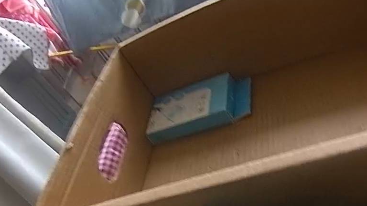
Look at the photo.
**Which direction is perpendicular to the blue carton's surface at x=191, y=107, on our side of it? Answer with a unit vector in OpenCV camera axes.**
[-0.48, -0.68, -0.55]

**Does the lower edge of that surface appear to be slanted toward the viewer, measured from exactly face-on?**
yes

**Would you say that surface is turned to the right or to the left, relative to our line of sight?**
left

